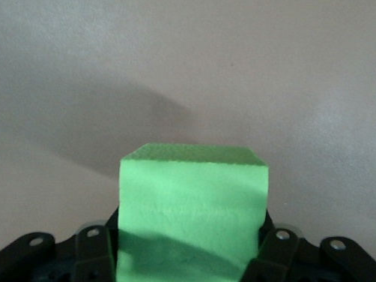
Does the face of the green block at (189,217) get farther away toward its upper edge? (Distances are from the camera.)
no
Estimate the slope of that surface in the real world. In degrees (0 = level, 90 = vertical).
6 degrees
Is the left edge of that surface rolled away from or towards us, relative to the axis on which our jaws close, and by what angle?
towards us by 4 degrees
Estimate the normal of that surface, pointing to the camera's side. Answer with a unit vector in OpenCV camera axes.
x=-0.01, y=0.11, z=-0.99
